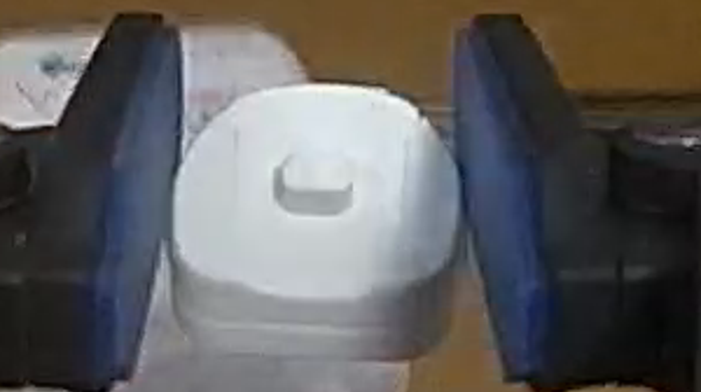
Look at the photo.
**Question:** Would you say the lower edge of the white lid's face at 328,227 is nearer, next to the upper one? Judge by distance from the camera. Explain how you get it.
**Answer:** Normal (right, down, forward): (0.02, -0.47, -0.88)
Result: Yes

